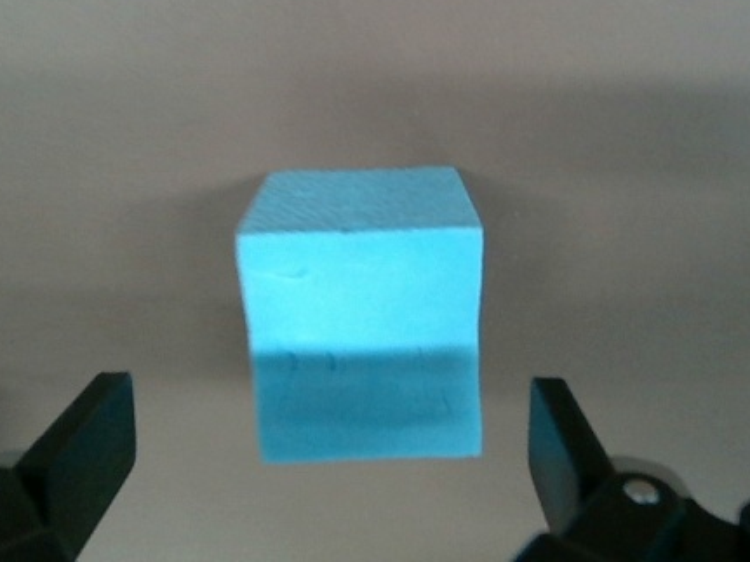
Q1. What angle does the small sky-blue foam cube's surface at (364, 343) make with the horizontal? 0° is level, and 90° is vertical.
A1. 1 deg.

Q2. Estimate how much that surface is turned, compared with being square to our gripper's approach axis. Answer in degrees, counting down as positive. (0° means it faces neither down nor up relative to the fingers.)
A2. 5

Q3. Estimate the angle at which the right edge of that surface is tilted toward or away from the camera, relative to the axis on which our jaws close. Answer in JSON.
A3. {"direction": "toward", "degrees": 1}

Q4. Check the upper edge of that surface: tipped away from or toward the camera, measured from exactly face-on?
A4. Toward.

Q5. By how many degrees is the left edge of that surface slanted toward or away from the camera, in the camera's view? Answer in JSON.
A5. {"direction": "away", "degrees": 2}

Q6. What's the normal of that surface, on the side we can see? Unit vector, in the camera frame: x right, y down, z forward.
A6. x=-0.02, y=0.39, z=-0.92

